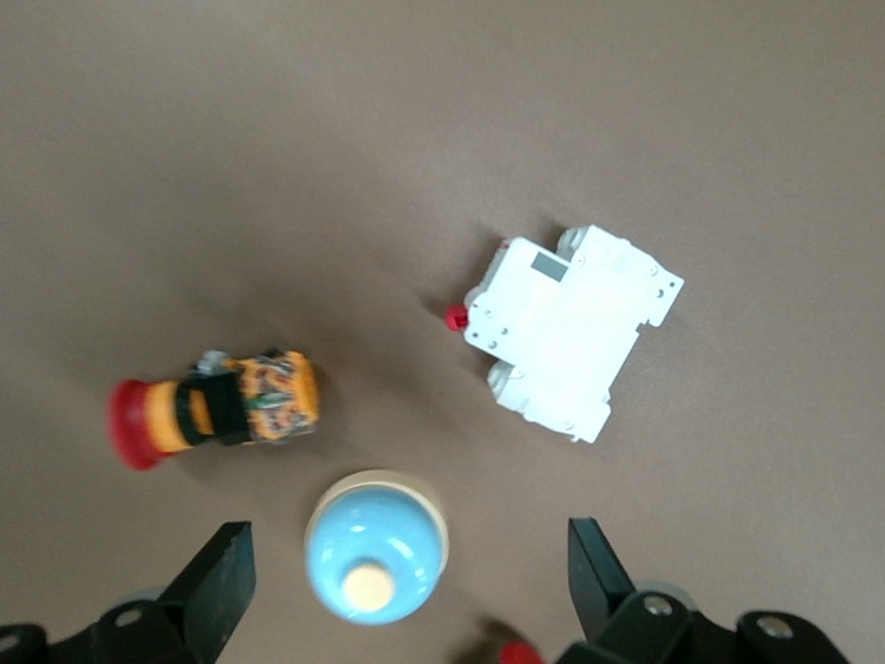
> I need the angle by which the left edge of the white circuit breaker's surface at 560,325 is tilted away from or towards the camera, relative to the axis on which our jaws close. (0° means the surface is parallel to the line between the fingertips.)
towards by 1 degree
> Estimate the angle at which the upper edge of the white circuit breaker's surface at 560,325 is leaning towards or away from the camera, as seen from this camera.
towards by 8 degrees
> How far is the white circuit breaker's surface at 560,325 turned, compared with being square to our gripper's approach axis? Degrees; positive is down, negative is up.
2
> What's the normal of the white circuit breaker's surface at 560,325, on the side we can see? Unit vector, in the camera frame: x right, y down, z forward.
(0.01, 0.14, -0.99)
